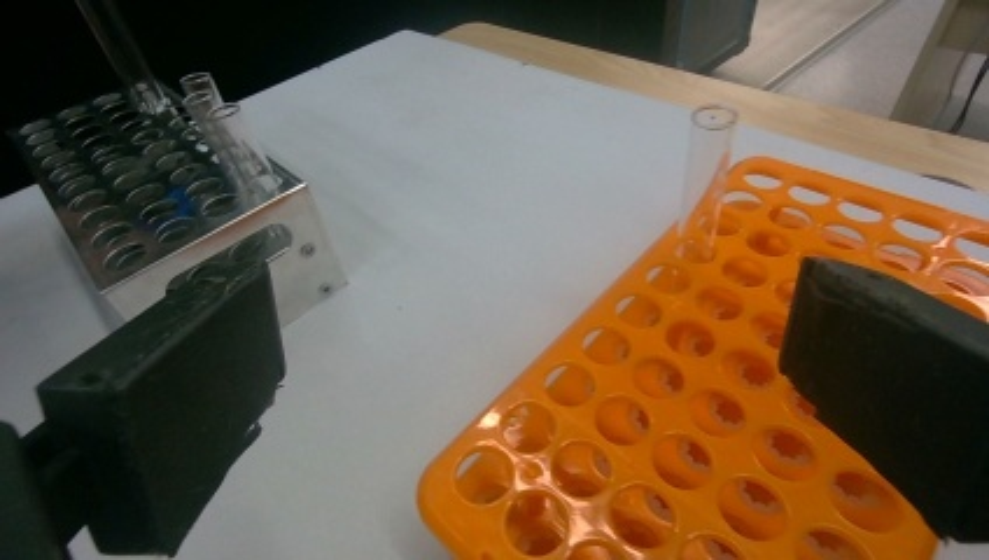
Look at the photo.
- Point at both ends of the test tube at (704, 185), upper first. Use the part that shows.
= (718, 105) and (691, 260)
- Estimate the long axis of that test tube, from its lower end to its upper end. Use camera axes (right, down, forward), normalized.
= x=-0.17, y=-0.64, z=-0.75
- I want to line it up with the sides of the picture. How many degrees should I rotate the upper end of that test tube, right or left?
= turn it left by 10°
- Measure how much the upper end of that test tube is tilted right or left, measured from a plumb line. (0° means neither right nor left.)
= left by 1°
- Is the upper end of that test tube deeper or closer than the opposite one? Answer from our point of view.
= closer
